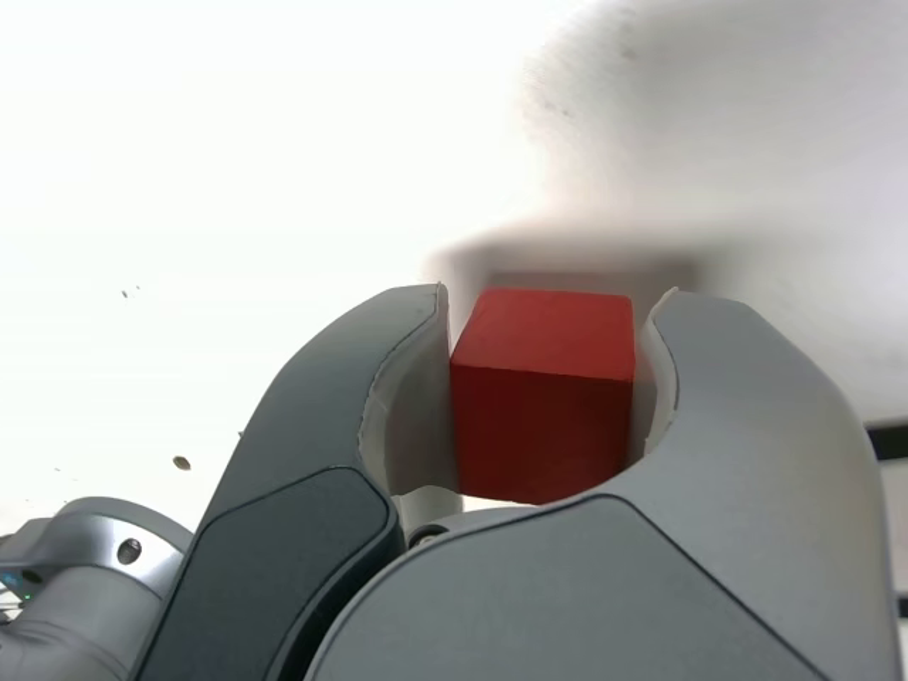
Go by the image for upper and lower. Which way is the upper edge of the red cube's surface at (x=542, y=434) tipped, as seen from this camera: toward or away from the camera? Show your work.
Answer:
Normal (right, down, forward): x=-0.19, y=0.43, z=-0.88
Result: Toward
